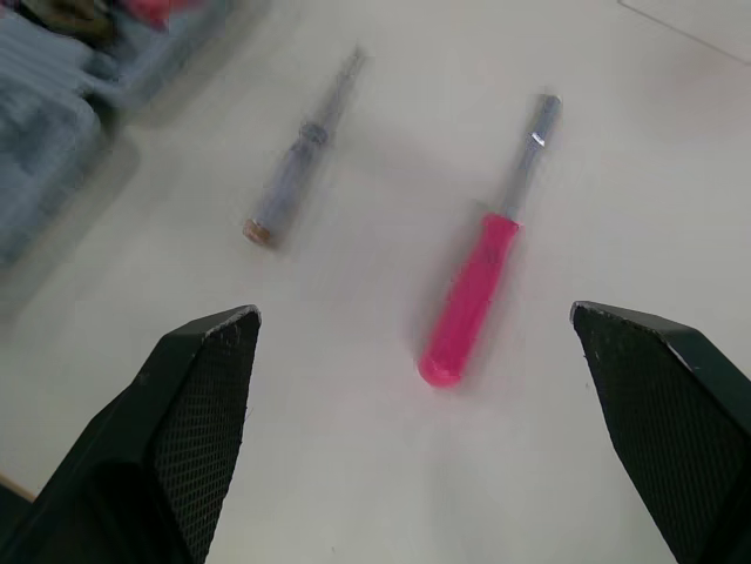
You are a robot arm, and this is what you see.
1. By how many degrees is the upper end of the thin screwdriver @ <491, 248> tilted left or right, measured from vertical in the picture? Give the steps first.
Ends: upper <556, 96>; lower <432, 385>
Result: right by 23 deg
